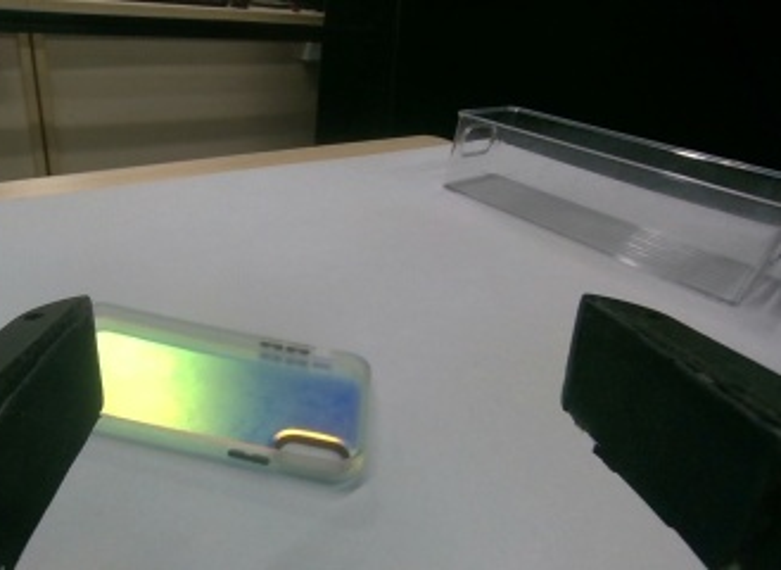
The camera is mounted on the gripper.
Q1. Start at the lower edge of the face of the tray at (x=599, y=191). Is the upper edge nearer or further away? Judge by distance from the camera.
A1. nearer

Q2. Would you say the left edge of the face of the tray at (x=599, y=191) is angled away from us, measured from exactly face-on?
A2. yes

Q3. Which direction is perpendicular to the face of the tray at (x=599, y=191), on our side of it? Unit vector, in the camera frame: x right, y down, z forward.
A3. [-0.66, 0.29, -0.69]

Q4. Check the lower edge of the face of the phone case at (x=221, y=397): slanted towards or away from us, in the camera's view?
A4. towards

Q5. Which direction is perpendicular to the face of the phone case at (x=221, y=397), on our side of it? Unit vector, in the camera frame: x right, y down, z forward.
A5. [0.20, -0.84, -0.50]

